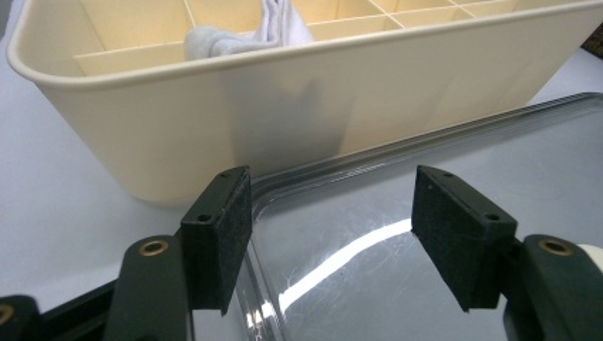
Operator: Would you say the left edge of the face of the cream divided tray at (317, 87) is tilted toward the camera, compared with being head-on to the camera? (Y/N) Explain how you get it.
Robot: Normal (right, down, forward): [0.37, 0.77, -0.52]
Result: Y
